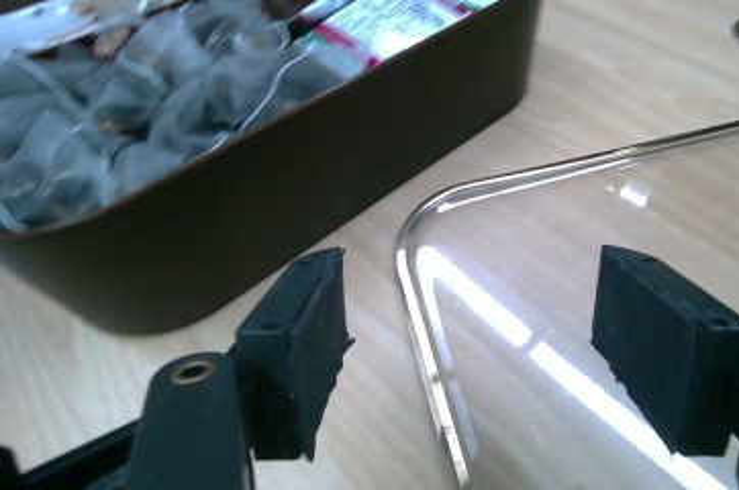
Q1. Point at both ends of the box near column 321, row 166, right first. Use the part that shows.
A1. column 550, row 30 and column 58, row 324

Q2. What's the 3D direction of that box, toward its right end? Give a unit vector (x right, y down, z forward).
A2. [0.77, -0.56, 0.29]

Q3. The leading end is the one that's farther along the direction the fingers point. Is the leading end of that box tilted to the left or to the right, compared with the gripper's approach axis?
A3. right

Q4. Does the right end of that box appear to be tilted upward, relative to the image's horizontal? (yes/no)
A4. yes

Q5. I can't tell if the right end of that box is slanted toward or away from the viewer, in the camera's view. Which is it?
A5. away

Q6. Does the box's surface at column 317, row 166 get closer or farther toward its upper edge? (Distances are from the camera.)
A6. closer

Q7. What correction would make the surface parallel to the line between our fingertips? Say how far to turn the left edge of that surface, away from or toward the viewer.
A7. turn it 43 deg away from the viewer

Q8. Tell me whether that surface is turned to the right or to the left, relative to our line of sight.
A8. right

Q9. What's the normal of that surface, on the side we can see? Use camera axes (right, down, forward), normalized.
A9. [0.62, 0.57, -0.54]

